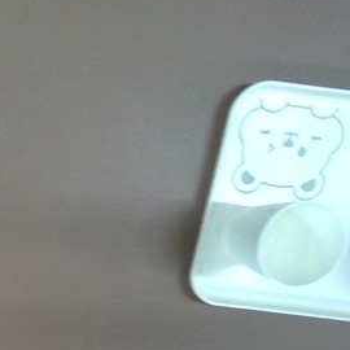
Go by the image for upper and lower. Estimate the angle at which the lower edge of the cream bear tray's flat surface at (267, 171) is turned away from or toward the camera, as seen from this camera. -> Away by 1 degree
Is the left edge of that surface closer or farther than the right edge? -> Closer
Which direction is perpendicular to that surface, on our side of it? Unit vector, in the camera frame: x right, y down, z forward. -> [0.43, 0.00, -0.90]
